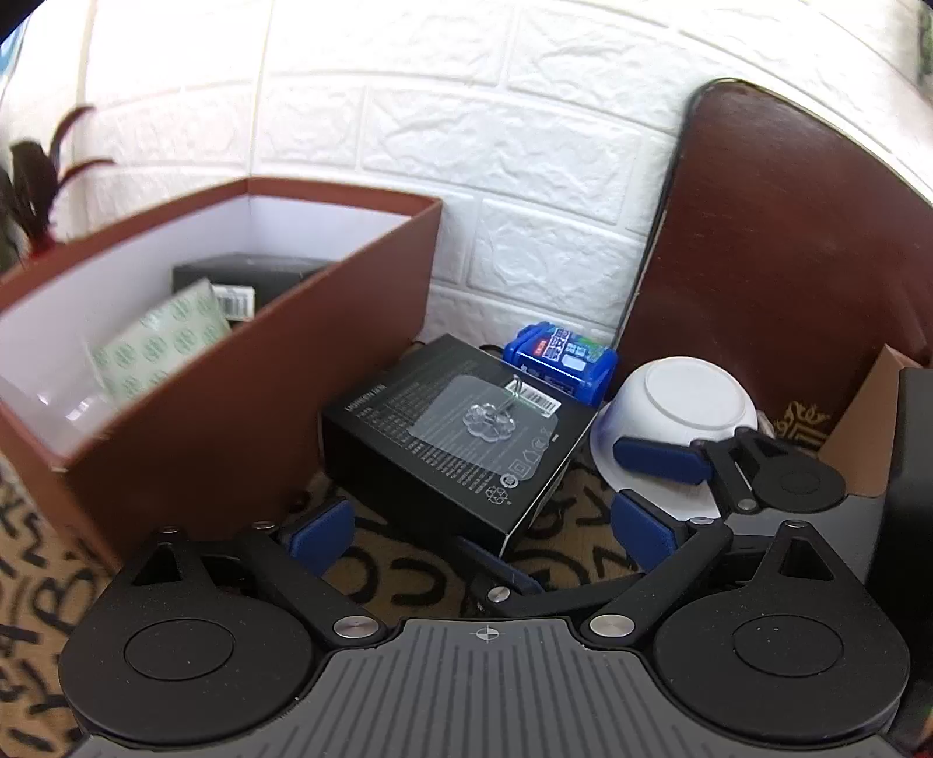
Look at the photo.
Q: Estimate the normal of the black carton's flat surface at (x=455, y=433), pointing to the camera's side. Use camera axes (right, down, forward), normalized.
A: [0.14, -0.76, -0.63]
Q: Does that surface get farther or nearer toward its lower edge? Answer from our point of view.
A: Nearer
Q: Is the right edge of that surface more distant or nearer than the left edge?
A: More distant
